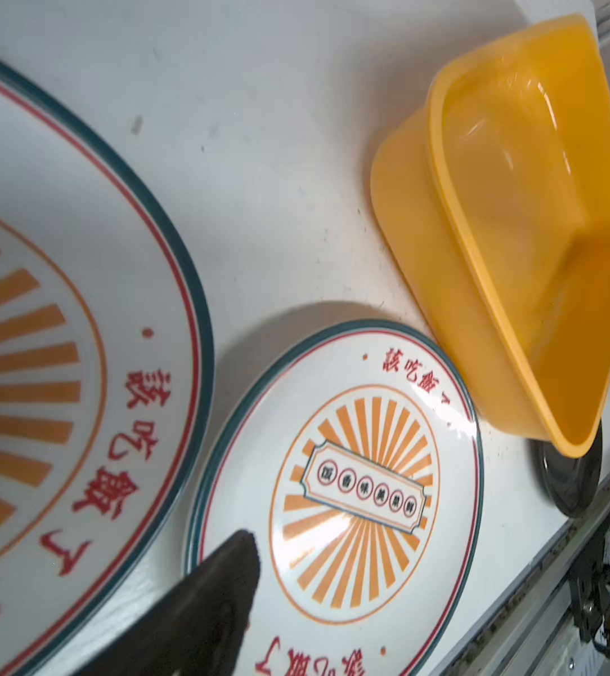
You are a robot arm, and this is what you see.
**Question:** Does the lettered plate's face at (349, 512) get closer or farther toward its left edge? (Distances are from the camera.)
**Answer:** Closer

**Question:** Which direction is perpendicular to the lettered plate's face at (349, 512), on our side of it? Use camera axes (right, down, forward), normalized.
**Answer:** [0.48, -0.09, -0.87]

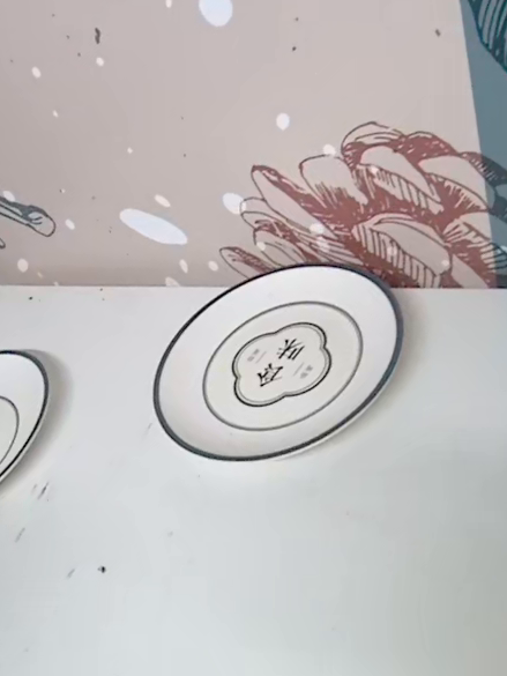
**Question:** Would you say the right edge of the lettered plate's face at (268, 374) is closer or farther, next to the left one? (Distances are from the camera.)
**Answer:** Closer

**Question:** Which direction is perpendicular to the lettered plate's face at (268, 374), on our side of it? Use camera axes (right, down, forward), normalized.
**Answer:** [-0.36, -0.67, -0.65]

